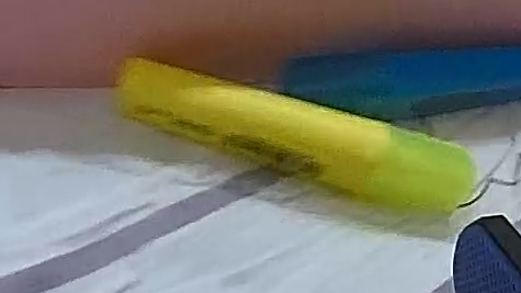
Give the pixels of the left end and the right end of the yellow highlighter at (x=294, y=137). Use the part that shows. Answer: (x=117, y=79) and (x=471, y=191)
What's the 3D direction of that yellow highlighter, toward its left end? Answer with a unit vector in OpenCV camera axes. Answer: x=-0.95, y=-0.31, z=0.03
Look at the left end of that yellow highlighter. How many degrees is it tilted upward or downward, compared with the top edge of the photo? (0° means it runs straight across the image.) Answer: 18 degrees upward
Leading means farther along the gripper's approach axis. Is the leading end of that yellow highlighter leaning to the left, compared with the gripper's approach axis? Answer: Yes
